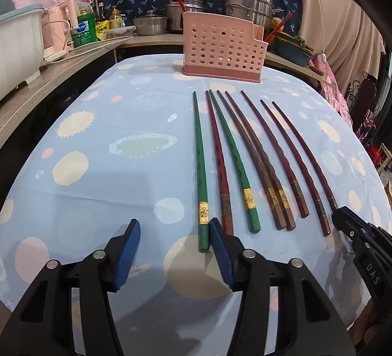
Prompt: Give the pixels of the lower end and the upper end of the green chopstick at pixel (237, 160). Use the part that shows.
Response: (256, 232) and (209, 90)

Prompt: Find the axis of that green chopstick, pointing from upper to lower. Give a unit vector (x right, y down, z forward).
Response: [0.09, 0.81, -0.58]

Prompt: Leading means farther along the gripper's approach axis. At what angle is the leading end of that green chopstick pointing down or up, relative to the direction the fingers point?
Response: Up by 38 deg.

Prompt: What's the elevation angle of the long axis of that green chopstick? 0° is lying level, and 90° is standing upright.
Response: 1 deg.

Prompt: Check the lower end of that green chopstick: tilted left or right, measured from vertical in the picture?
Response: Right.

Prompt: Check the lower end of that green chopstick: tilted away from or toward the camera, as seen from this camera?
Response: Toward the camera.

